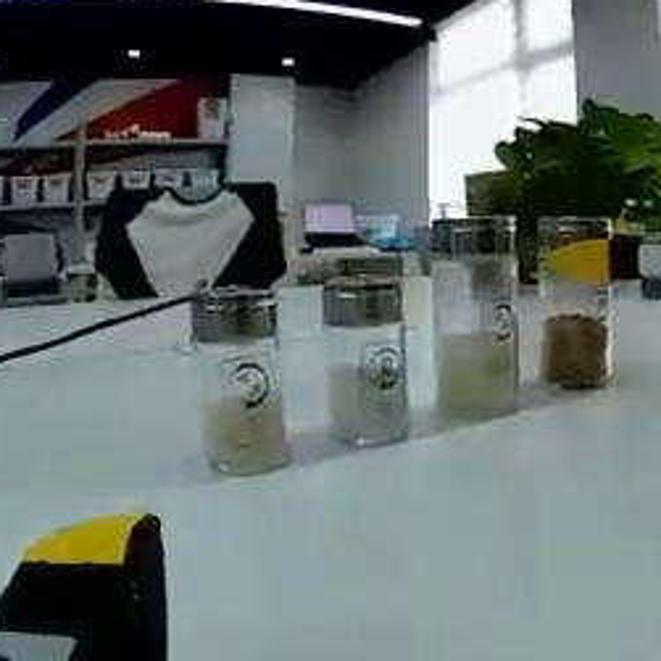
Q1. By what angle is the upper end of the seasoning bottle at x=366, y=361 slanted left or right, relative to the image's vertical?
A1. 5 deg left

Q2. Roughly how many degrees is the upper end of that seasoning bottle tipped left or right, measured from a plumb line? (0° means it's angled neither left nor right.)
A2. 2 deg left

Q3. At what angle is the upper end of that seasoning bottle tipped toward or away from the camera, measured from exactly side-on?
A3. 10 deg toward

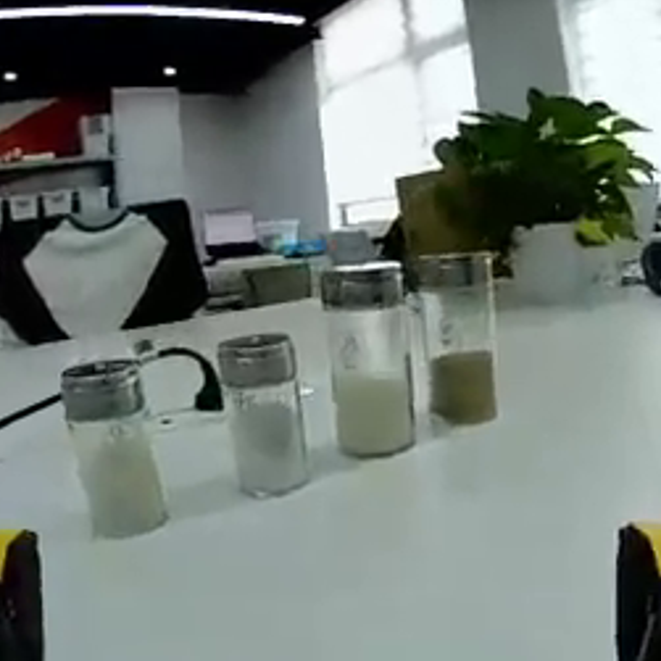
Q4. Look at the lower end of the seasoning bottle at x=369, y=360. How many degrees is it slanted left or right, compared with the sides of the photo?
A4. 9 deg right

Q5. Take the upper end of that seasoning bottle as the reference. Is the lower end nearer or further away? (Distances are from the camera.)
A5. further away

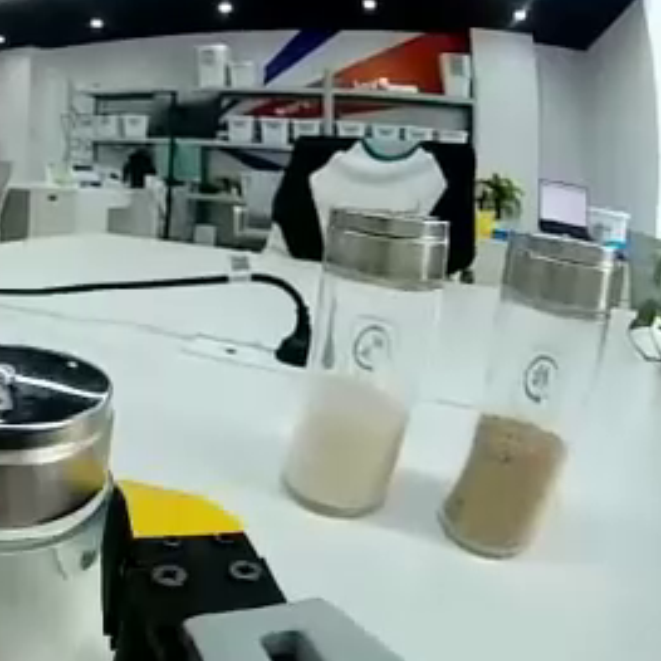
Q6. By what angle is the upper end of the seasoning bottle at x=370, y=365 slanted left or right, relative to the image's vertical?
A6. 12 deg right

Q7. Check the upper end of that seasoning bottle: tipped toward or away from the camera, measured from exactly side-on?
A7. toward

